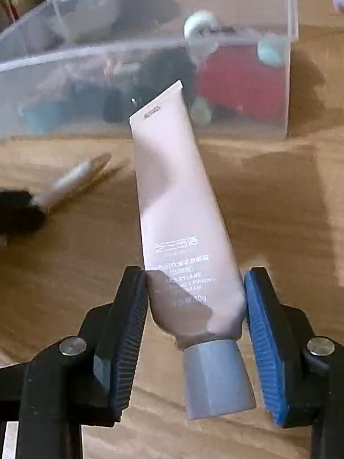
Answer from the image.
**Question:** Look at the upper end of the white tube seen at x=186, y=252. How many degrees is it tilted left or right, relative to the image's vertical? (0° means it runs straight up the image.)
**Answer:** 13° left.

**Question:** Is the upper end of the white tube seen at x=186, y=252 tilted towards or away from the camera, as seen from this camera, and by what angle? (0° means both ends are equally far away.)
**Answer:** 33° away.

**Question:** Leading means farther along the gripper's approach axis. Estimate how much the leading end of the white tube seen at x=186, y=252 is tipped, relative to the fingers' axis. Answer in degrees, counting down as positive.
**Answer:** -39

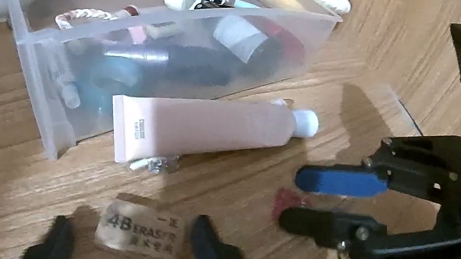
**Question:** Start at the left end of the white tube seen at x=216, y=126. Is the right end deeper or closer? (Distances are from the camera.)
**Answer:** Deeper.

